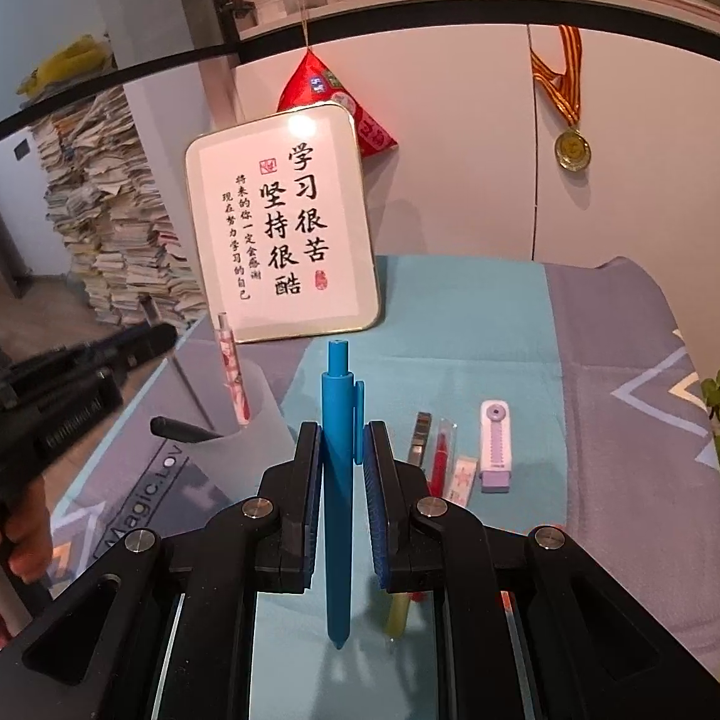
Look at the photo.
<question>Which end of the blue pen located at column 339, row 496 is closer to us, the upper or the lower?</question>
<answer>upper</answer>
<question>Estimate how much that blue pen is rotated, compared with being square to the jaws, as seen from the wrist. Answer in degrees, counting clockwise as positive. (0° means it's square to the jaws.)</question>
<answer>0</answer>
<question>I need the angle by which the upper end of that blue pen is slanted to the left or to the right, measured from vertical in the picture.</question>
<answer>right by 1°</answer>
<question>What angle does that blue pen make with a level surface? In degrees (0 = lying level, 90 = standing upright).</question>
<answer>55°</answer>
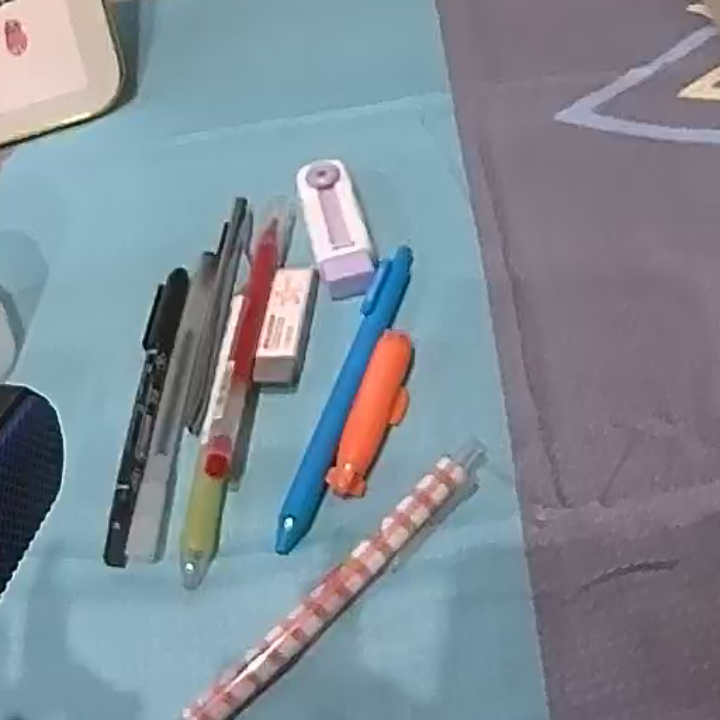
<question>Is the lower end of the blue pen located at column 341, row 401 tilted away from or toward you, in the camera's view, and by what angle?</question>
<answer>toward by 33°</answer>
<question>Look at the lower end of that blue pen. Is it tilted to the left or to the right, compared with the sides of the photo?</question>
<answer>left</answer>
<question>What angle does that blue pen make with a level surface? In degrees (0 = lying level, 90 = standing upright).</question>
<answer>0°</answer>
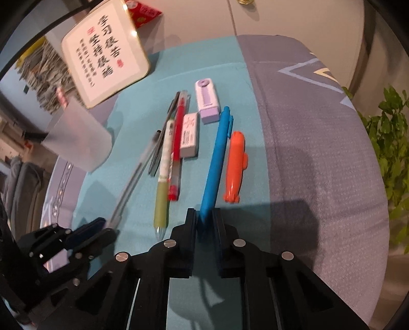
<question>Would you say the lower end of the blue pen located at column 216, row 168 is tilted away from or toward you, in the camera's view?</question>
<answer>toward</answer>
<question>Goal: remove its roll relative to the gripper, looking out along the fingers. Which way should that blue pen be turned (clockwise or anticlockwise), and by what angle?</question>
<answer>turn it anticlockwise by 16°</answer>
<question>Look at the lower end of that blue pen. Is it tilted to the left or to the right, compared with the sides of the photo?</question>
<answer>left</answer>
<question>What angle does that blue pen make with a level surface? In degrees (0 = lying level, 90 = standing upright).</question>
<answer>1°</answer>
